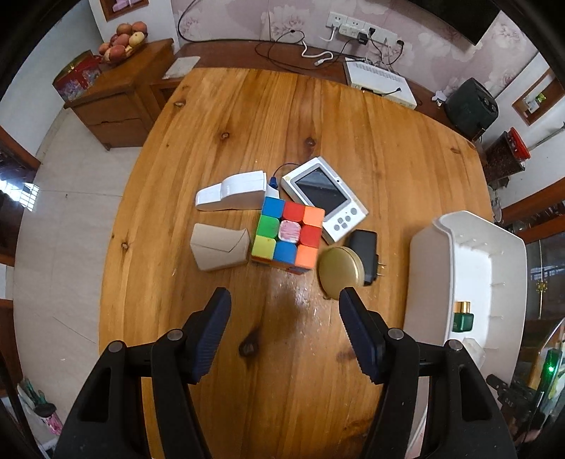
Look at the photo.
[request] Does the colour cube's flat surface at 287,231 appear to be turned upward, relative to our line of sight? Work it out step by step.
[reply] Normal (right, down, forward): (0.09, -0.25, -0.96)
Result: yes
